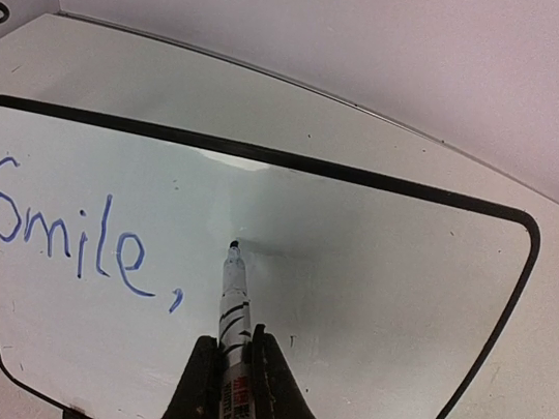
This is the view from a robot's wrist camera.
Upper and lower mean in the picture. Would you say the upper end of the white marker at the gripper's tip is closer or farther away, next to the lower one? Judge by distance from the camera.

farther away

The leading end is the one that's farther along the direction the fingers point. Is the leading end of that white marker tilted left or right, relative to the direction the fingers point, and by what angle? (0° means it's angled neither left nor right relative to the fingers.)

0°

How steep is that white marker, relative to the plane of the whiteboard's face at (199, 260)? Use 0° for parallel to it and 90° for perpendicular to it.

80°

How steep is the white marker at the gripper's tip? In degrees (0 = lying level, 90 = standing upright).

36°

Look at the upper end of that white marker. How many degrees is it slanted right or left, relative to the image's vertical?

1° left

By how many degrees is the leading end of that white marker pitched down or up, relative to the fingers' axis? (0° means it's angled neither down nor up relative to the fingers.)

15° down

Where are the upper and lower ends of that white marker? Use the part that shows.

(233, 241) and (236, 418)

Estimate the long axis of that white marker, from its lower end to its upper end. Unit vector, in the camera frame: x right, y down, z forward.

(-0.13, -0.29, 0.95)

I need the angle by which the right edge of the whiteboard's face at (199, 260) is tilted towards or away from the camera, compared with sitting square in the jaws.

9° towards

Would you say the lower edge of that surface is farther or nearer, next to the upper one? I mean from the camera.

farther

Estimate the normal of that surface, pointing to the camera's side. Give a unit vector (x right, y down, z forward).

(-0.04, 0.29, -0.96)

